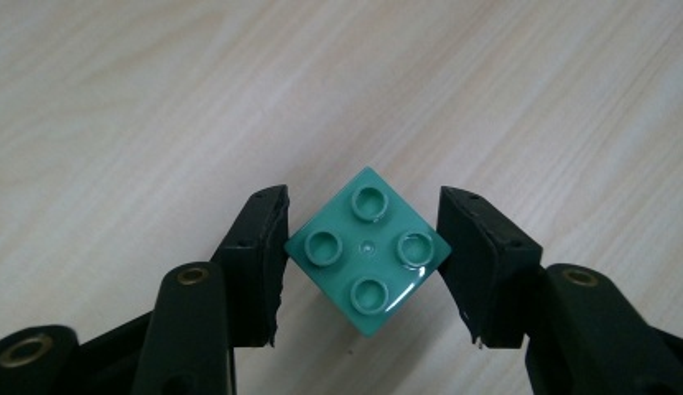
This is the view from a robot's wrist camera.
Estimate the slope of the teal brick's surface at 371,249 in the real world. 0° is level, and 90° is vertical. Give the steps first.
Normal (right, down, forward): x=-0.03, y=-0.22, z=-0.98
Up: x=0.01, y=-0.24, z=-0.97
Result: 3 degrees
